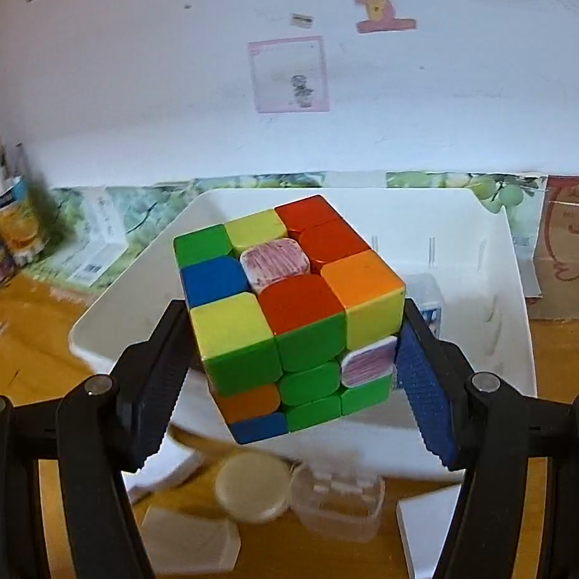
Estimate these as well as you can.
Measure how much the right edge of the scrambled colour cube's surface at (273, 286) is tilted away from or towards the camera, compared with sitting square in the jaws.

towards the camera by 6 deg

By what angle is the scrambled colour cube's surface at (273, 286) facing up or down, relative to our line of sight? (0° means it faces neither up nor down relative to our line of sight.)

up by 43 deg

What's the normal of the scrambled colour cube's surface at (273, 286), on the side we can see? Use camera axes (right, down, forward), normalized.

x=-0.10, y=-0.67, z=-0.73

